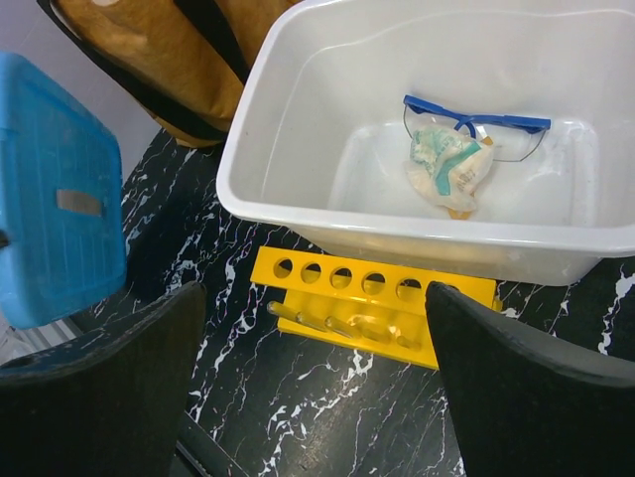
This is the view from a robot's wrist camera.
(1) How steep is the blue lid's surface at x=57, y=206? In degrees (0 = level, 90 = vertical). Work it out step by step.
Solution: Normal (right, down, forward): [1.00, -0.06, 0.03]
Up: [-0.42, -0.33, -0.85]
Result: 65°
